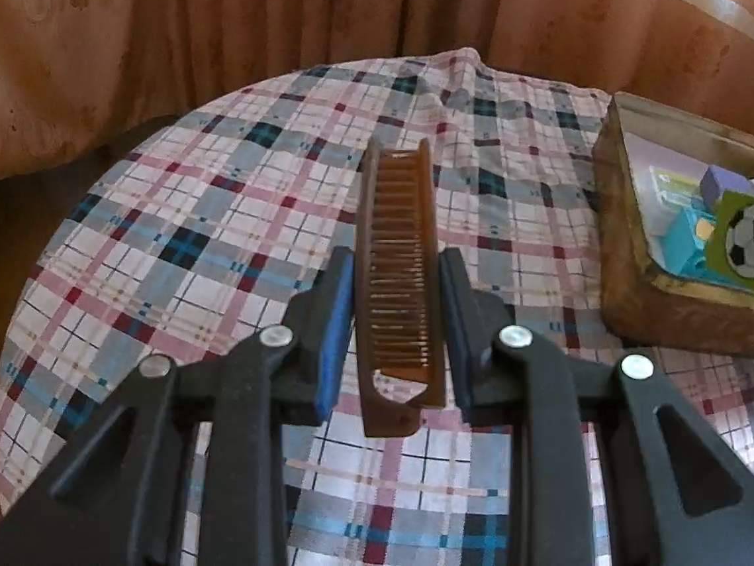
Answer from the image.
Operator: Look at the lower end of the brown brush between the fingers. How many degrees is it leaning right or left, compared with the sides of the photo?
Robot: Right by 2 degrees.
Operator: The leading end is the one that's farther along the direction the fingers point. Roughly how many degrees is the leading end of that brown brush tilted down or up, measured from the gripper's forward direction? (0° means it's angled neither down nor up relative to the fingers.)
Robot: Up by 35 degrees.
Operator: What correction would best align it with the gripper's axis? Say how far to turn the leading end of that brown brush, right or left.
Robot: Turn it right by 2 degrees.
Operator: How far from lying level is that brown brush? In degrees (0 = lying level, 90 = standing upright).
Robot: 12 degrees.
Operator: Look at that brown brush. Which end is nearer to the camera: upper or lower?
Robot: Lower.
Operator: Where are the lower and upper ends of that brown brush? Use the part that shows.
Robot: 404,436 and 392,139
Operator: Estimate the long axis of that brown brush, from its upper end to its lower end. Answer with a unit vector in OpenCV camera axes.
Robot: x=0.01, y=0.93, z=-0.37
